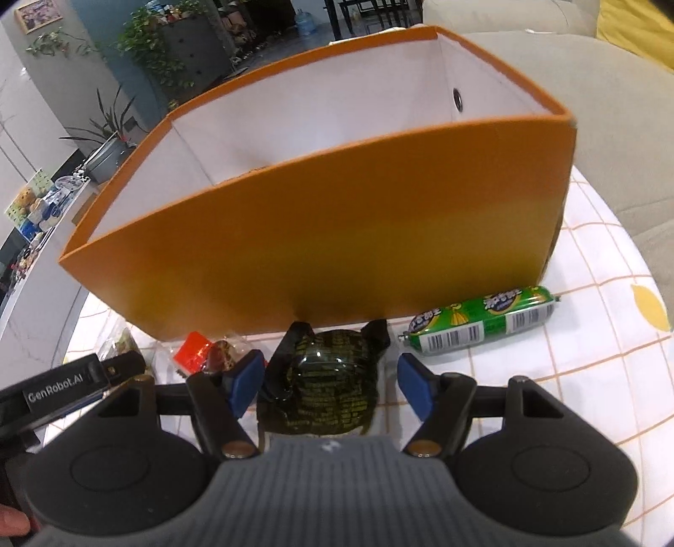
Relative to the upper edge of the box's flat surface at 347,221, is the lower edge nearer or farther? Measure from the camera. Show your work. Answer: Normal (right, down, forward): x=-0.03, y=0.78, z=-0.62
Result: Farther.
